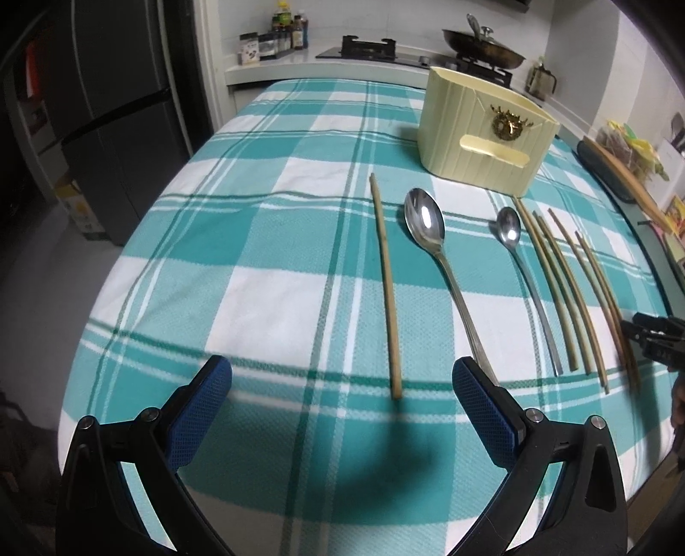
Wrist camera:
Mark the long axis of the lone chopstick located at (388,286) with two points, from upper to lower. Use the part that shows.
(373,173) and (397,399)

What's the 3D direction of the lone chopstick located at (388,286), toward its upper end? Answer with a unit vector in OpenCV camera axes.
x=0.00, y=-0.82, z=0.57

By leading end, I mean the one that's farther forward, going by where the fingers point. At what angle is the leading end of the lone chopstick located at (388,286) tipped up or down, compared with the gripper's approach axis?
41 degrees up

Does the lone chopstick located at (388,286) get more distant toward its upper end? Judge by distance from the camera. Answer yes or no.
yes

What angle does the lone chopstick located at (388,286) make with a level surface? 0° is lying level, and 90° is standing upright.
0 degrees

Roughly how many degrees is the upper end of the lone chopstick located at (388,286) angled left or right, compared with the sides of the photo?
6 degrees left

